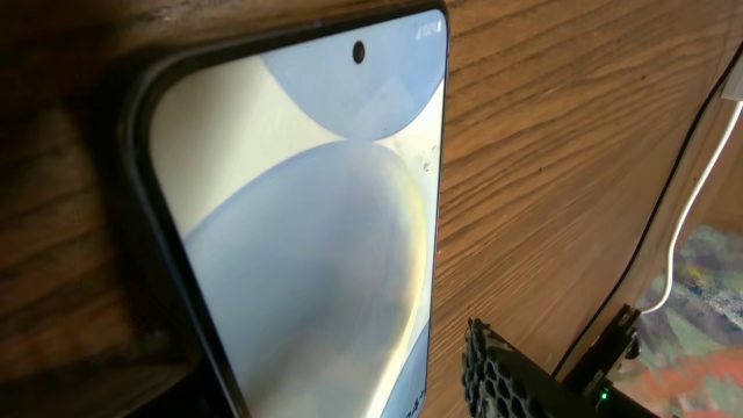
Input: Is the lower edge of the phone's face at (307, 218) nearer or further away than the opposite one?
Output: Further away
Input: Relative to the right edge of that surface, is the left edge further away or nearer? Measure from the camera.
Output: Nearer
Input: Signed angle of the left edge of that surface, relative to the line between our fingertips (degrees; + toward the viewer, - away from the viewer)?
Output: 46
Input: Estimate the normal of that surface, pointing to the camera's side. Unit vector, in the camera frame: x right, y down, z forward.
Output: (0.71, 0.32, -0.62)
